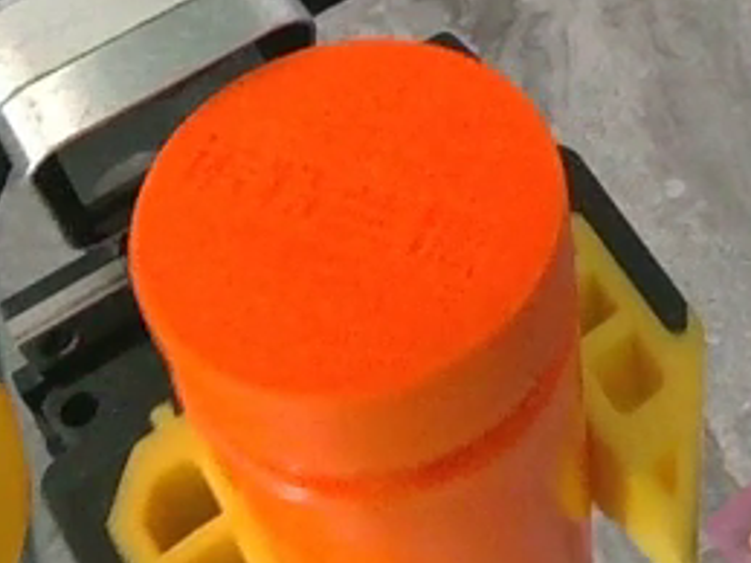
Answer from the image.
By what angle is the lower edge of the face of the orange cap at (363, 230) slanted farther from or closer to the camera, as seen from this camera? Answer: 30° closer to the camera.
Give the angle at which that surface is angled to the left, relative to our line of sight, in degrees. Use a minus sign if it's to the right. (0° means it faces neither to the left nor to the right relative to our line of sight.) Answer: 9
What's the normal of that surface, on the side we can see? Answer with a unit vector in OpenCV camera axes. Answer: [-0.13, -0.46, -0.88]
